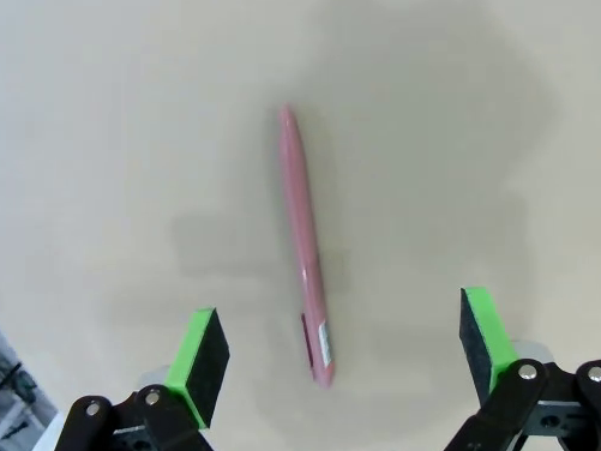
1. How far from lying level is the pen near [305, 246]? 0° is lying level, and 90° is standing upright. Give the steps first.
Ends: upper [287, 106]; lower [326, 386]
Axis, lower to upper (right, down, forward): x=-0.12, y=-0.90, z=-0.41
Up: x=-0.16, y=0.44, z=-0.88
Result: 1°
